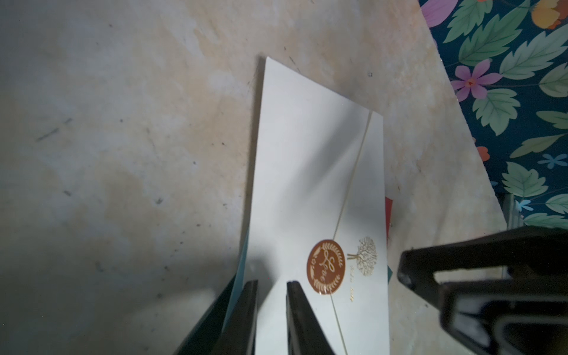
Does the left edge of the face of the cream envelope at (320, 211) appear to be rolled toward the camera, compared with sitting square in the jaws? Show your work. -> Normal (right, down, forward): (0.54, -0.14, -0.83)
Line between the fingertips: (1.00, 0.00, 0.04)
Result: Yes
